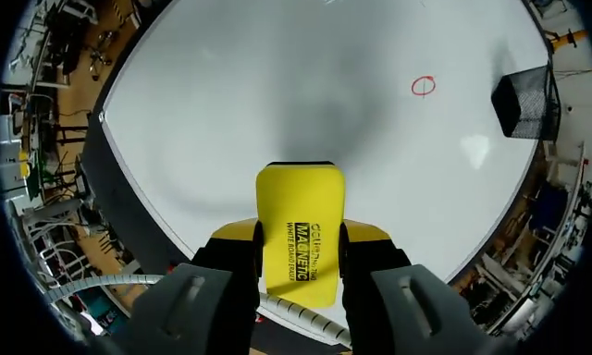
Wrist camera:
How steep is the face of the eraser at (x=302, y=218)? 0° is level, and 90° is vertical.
12°.
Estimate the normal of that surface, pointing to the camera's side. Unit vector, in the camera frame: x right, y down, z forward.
x=-0.02, y=0.05, z=-1.00
